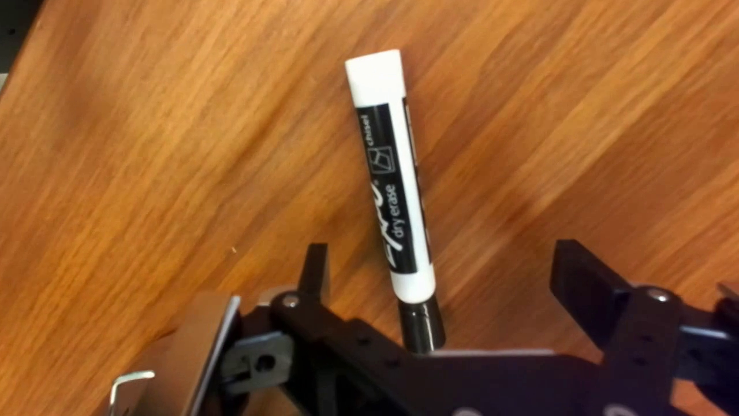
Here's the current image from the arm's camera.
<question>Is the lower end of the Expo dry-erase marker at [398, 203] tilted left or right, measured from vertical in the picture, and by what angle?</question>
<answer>right by 10 degrees</answer>
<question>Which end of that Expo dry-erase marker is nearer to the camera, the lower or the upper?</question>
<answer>upper</answer>
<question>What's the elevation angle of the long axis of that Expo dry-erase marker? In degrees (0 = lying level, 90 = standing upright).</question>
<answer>1 degree</answer>
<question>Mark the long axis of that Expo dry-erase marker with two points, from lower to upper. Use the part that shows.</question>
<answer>[423, 352] and [372, 53]</answer>
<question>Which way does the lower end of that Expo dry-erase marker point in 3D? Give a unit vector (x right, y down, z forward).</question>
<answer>(0.18, 0.92, 0.34)</answer>
